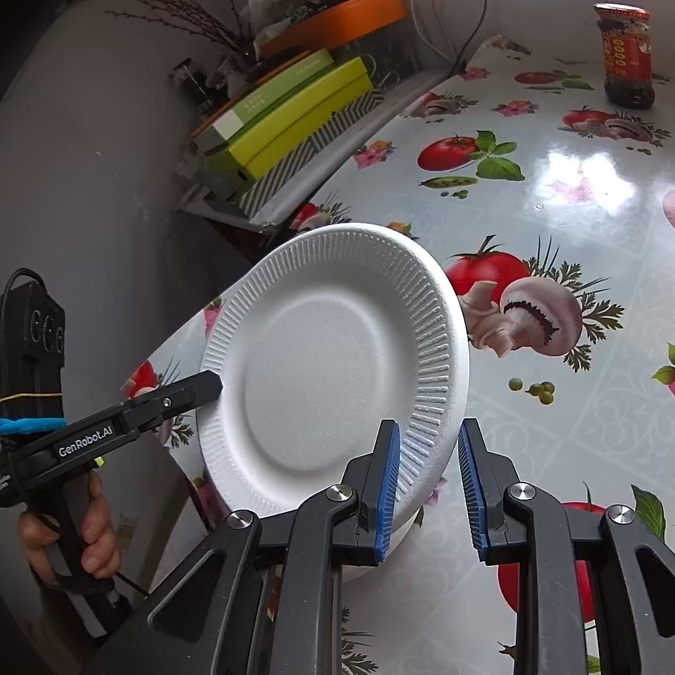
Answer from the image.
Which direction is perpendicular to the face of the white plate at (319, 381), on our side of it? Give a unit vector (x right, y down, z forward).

(-0.55, -0.34, -0.76)

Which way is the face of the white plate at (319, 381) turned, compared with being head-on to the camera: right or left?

Left.

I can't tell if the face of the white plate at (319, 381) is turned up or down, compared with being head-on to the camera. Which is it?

Up.

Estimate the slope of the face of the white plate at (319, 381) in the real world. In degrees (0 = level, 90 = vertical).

8 deg.

